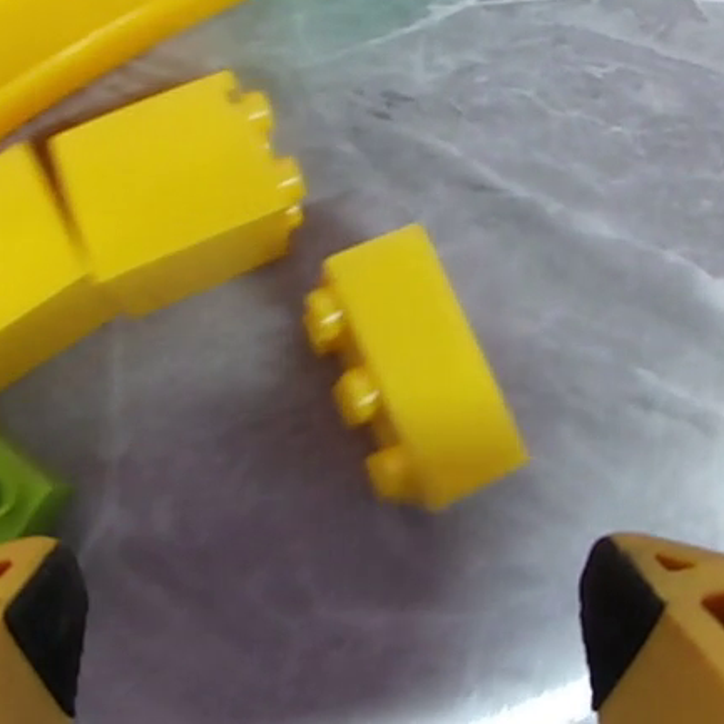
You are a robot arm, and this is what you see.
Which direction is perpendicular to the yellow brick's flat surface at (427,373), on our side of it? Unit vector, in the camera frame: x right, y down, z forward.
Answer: x=0.10, y=-0.14, z=-0.99
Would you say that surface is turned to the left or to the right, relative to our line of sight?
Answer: Right
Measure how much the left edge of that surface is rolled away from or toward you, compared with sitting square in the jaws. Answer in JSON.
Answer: {"direction": "toward", "degrees": 3}
